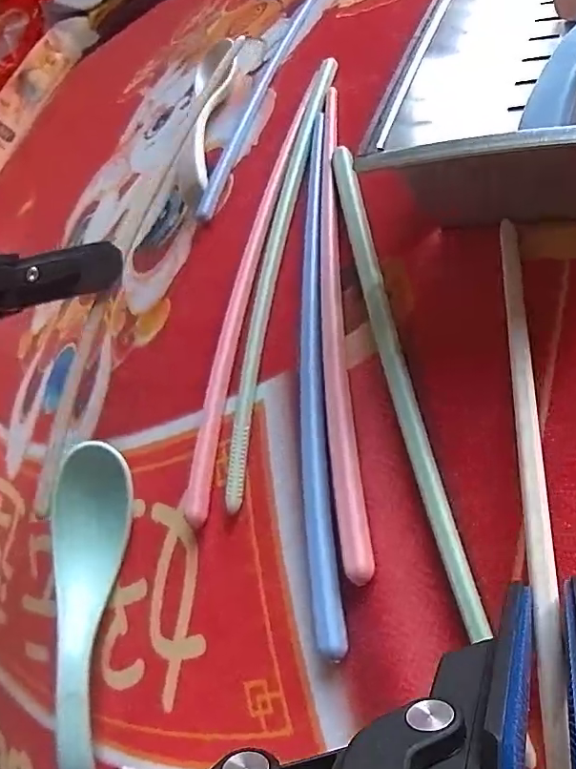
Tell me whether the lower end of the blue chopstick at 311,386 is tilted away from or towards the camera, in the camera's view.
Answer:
towards the camera
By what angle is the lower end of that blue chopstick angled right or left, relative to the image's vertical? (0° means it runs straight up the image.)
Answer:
right by 1°
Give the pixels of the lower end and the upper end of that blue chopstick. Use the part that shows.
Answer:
334,660 and 322,113
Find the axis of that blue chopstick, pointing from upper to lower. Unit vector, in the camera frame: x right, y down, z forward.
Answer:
x=0.01, y=0.87, z=-0.49
